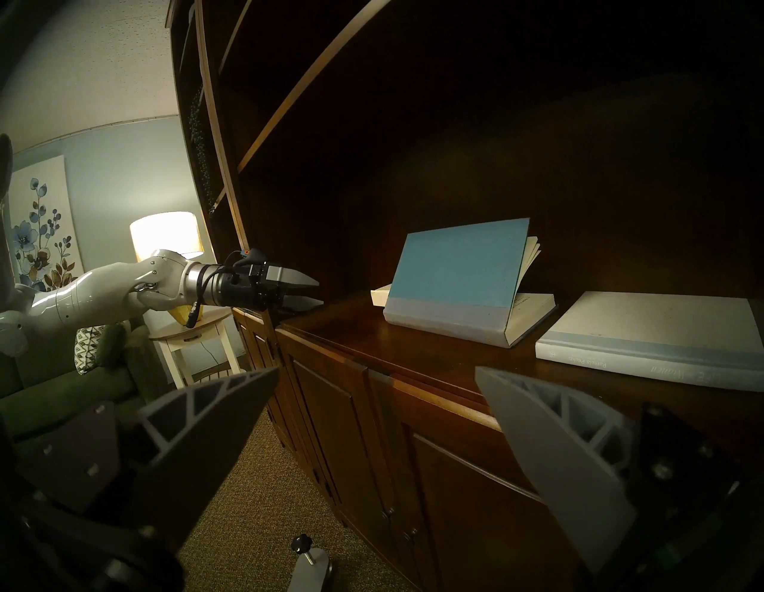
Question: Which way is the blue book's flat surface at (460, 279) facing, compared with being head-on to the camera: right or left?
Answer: Left.

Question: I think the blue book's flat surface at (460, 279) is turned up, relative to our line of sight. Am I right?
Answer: Yes.

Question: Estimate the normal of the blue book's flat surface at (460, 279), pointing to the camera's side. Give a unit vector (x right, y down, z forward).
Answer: [-0.73, -0.35, -0.59]

